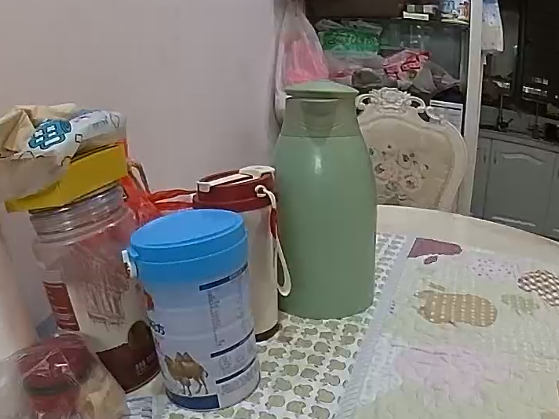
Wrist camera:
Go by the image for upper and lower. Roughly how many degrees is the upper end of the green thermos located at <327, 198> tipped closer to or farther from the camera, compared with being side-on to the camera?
9 degrees closer to the camera
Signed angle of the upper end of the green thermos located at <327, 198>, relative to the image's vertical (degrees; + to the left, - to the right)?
5
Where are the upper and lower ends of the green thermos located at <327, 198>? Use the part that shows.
<315, 80> and <337, 318>
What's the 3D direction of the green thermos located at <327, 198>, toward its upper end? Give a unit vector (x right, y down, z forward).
[-0.12, -0.98, -0.16]
